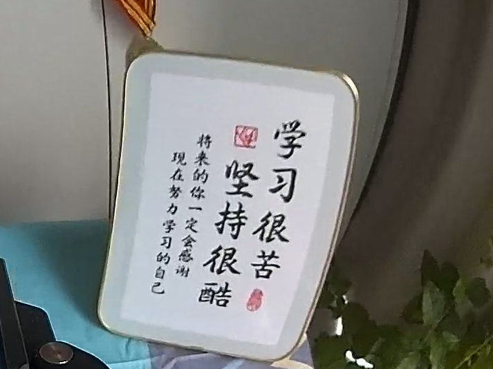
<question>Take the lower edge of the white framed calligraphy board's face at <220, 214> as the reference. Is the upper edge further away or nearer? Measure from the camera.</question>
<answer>nearer</answer>
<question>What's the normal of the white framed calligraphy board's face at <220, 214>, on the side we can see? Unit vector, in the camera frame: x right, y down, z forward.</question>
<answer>[0.12, 0.23, -0.97]</answer>
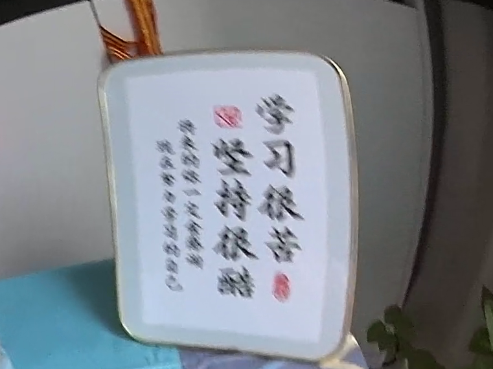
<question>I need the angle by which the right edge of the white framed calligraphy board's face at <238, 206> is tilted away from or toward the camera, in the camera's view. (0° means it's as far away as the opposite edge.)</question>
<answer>4° toward</answer>
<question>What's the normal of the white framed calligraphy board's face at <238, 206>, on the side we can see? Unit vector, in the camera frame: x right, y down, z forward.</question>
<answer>[-0.05, -0.04, -1.00]</answer>
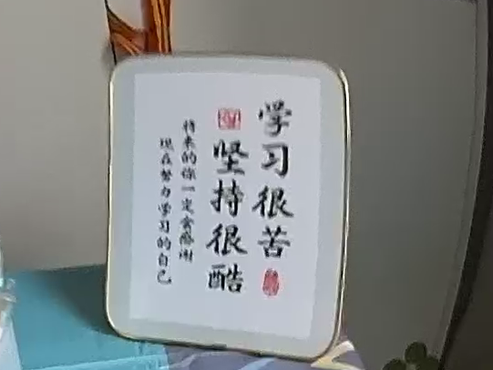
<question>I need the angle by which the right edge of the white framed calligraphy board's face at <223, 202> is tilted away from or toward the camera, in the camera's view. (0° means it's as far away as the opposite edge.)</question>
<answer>7° toward</answer>
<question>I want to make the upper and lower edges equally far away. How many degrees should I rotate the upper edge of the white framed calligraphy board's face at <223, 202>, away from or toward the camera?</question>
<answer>turn it 4° toward the camera</answer>
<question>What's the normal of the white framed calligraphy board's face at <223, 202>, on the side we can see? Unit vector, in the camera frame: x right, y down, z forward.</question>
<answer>[-0.08, -0.11, -0.99]</answer>
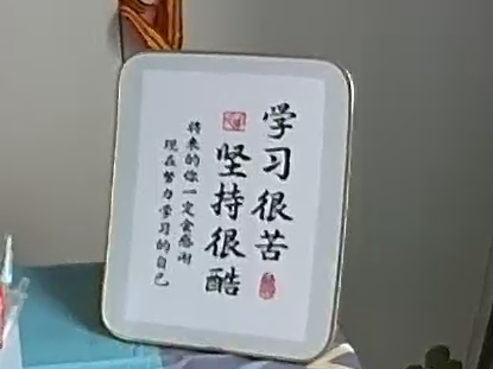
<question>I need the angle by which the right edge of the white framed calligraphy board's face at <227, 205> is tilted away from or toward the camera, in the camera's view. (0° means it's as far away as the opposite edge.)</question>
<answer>8° toward</answer>
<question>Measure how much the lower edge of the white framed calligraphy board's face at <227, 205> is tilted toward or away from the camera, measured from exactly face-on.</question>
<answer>3° toward</answer>
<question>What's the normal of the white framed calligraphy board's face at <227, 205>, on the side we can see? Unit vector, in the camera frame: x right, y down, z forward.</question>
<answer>[-0.11, -0.07, -0.99]</answer>
